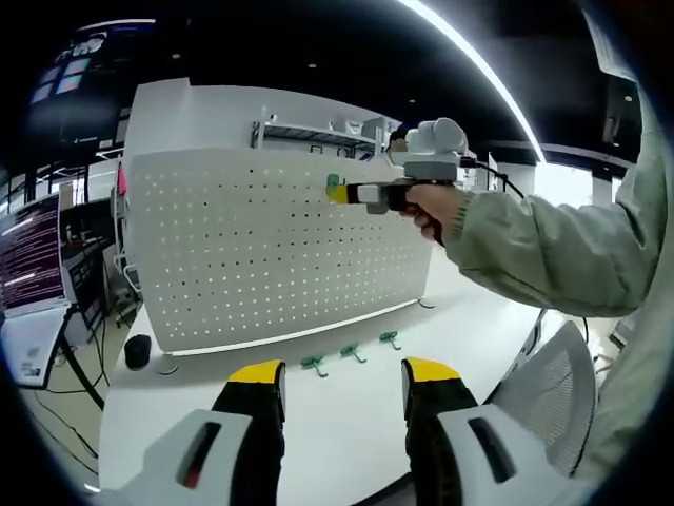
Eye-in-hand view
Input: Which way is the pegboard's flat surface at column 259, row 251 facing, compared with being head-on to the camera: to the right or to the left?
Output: To the right
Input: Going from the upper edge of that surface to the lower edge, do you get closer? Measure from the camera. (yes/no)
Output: No
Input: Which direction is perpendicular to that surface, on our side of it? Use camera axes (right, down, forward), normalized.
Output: (0.50, 0.25, -0.83)
